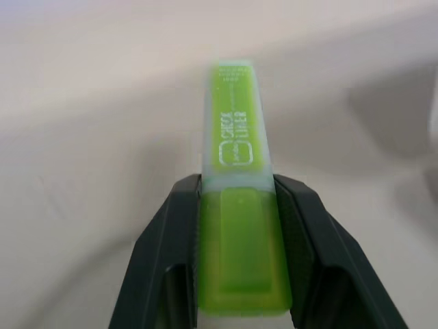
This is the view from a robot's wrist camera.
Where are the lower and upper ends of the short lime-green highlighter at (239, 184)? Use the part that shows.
(245, 315) and (233, 61)
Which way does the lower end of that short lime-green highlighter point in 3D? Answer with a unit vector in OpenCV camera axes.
x=-0.01, y=0.77, z=-0.64
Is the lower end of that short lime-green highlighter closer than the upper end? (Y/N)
Y
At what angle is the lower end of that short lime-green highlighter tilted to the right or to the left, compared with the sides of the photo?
3° to the right
